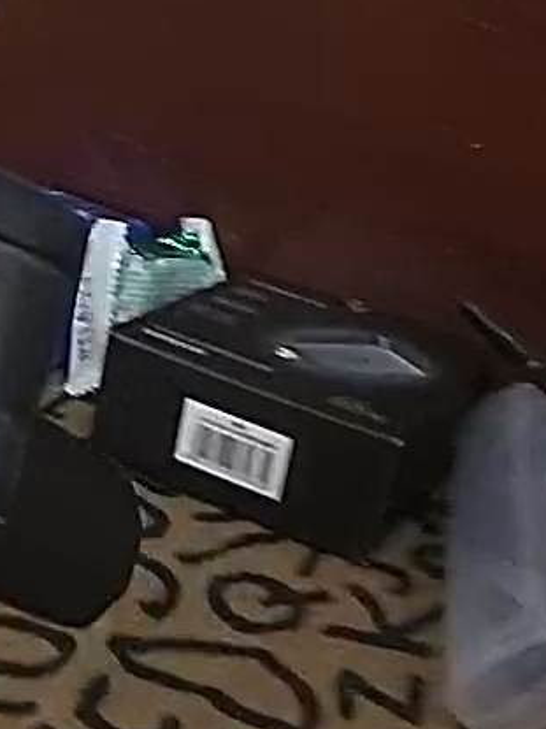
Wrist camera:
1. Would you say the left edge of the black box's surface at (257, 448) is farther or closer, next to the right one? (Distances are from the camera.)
Farther
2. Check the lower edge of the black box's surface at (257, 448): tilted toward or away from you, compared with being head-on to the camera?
Away from me
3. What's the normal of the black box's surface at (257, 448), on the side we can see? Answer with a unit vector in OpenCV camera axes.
(-0.39, 0.23, -0.89)
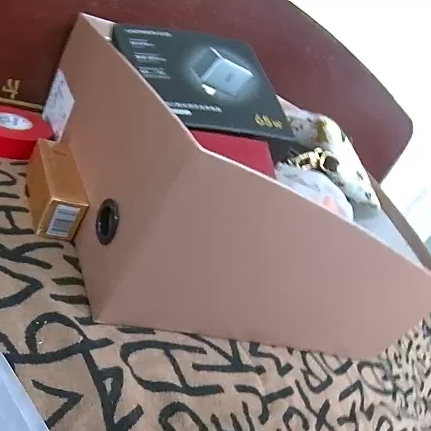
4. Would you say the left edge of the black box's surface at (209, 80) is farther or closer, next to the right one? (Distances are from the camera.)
Closer
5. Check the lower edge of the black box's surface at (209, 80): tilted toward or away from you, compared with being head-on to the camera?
Toward me
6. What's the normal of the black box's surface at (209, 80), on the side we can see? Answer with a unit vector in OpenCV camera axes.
(0.37, -0.49, -0.79)
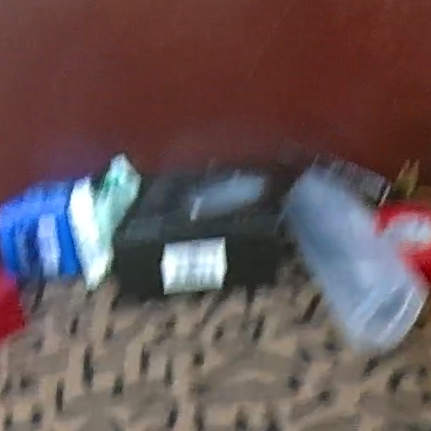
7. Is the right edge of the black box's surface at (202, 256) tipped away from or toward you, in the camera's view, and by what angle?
8 deg toward me
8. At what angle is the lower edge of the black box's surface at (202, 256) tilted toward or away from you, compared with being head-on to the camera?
25 deg away from me
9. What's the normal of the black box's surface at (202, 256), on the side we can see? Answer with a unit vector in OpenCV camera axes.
(-0.12, 0.36, -0.93)
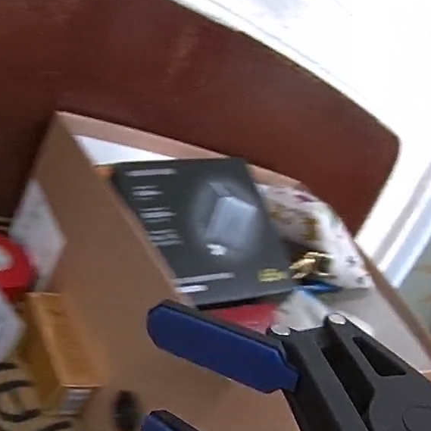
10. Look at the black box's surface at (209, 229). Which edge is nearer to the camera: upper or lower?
The lower edge
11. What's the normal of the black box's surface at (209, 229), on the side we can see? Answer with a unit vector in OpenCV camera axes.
(0.41, -0.54, -0.74)
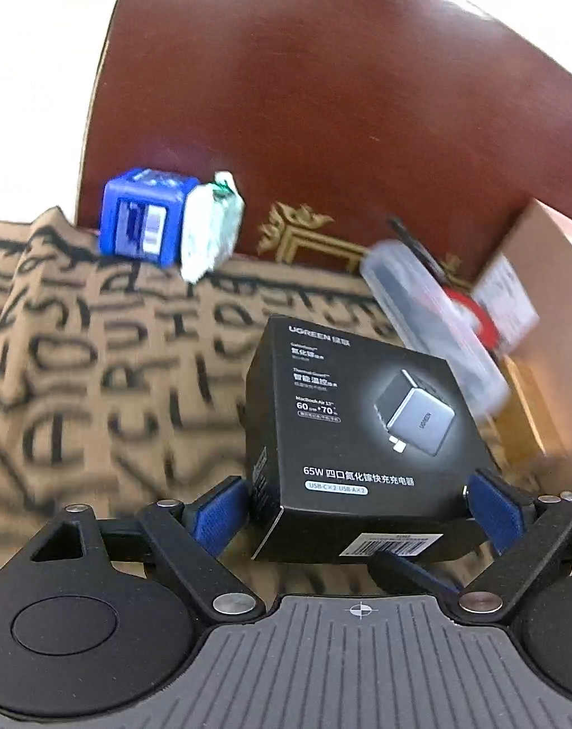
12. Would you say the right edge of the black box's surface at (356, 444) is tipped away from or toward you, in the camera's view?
Away from me
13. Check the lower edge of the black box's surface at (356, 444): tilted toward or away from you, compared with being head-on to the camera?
Toward me
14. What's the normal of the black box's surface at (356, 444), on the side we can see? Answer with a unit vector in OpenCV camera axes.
(0.30, -0.61, -0.73)
